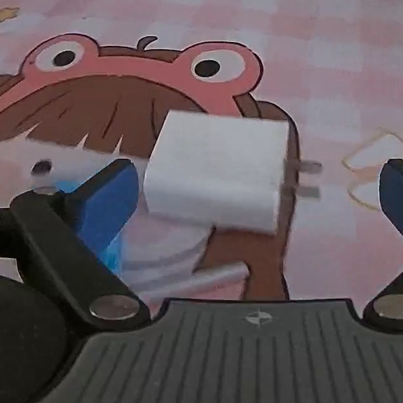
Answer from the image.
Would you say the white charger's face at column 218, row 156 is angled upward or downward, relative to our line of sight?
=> up
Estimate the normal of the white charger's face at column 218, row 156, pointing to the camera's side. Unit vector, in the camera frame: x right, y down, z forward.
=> [-0.10, -0.52, -0.85]
